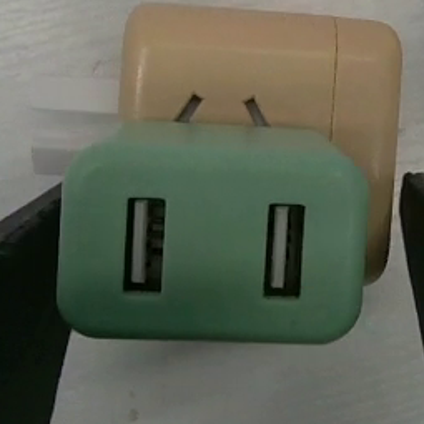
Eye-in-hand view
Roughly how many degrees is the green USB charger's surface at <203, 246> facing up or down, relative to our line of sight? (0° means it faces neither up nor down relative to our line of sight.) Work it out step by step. Normal (right, down, forward): [-0.02, 0.19, -0.98]
Result: 14° down
